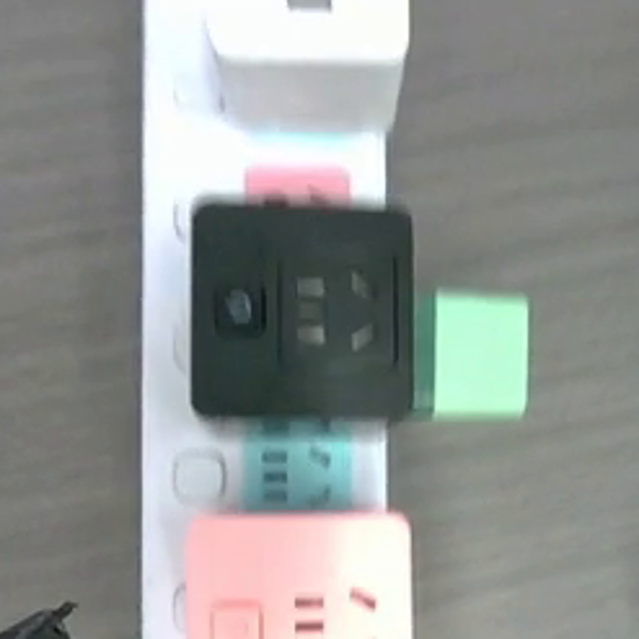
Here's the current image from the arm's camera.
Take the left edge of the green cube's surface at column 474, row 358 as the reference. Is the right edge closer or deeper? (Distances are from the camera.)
Deeper.

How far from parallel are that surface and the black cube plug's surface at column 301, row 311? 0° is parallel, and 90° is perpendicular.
2°.

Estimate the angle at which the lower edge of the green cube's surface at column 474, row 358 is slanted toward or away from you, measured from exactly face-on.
7° toward.

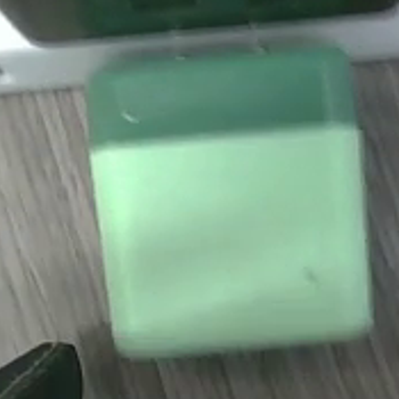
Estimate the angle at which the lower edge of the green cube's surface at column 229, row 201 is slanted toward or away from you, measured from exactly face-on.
2° toward.

